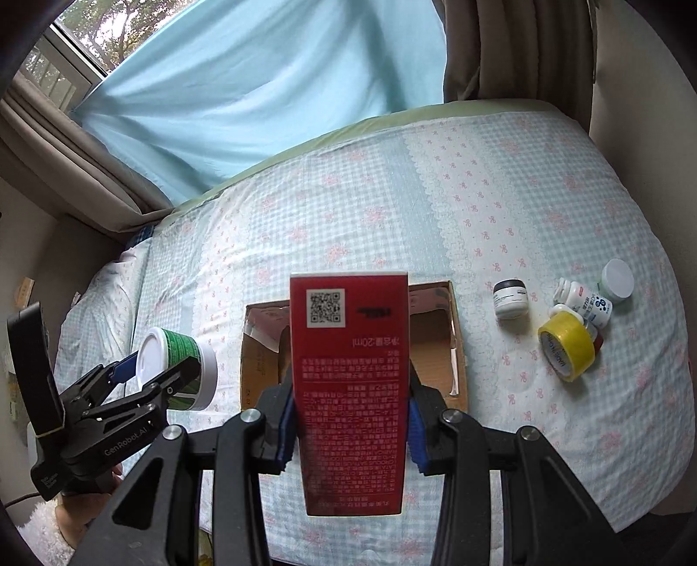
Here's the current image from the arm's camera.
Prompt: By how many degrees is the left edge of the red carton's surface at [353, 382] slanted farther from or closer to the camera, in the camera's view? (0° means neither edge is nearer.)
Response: Farther by 2°

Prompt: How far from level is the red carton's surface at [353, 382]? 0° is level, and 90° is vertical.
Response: 23°

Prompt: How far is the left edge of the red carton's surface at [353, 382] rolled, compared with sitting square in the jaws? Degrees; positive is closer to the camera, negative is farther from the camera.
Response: -3

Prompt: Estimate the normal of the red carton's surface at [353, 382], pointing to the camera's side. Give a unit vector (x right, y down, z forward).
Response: (-0.04, -0.12, -0.99)

